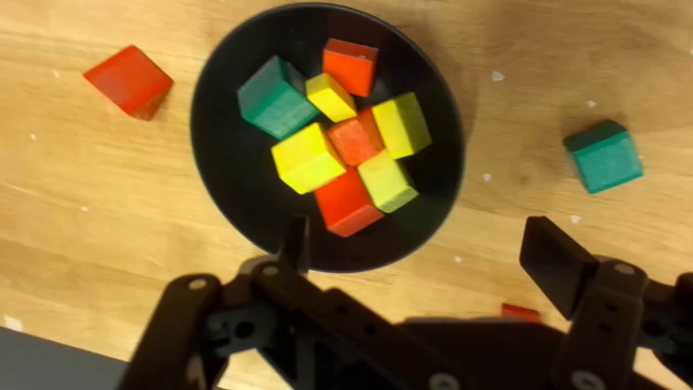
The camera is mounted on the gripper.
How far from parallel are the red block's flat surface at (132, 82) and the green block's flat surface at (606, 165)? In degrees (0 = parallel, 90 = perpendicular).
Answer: 59 degrees.
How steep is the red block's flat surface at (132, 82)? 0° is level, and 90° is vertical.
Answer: 60 degrees.
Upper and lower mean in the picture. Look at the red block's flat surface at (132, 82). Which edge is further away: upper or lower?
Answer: The upper edge.
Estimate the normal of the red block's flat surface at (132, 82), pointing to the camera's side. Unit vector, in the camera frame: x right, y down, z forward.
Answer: [0.50, -0.28, -0.82]
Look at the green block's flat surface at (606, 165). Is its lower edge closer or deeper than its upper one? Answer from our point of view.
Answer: Deeper.
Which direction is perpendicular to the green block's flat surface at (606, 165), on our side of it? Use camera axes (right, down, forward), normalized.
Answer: [-0.21, 0.40, -0.89]
